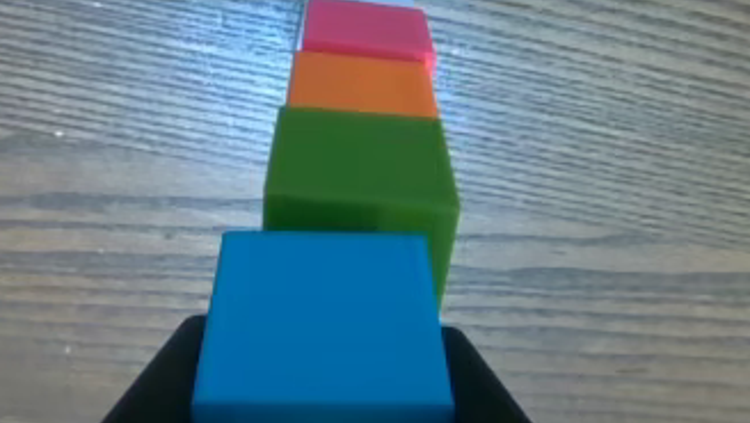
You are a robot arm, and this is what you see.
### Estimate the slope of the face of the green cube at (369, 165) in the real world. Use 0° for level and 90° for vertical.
82 degrees

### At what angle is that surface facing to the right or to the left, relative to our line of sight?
6 degrees right

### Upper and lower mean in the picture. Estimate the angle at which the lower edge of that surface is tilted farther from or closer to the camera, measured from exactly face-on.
51 degrees closer

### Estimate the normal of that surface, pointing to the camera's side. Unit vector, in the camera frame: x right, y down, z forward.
[0.07, -0.74, -0.67]

